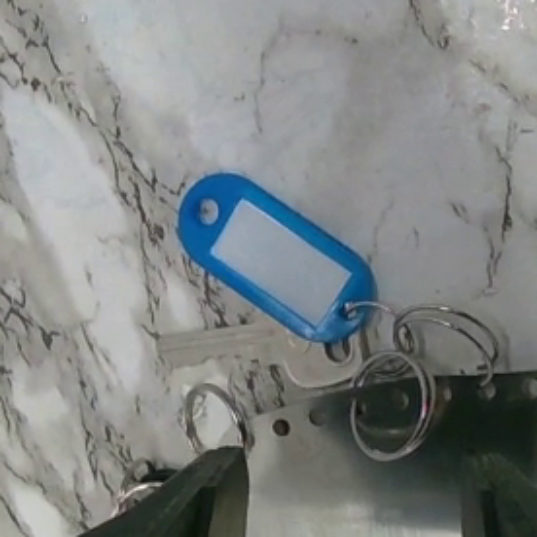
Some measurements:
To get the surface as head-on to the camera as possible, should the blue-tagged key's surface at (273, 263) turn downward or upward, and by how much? Turn it 1° downward.
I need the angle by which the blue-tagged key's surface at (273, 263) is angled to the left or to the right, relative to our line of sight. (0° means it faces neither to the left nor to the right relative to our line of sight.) 21° to the left.
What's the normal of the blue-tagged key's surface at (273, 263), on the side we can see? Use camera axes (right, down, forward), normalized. x=-0.36, y=0.00, z=-0.93
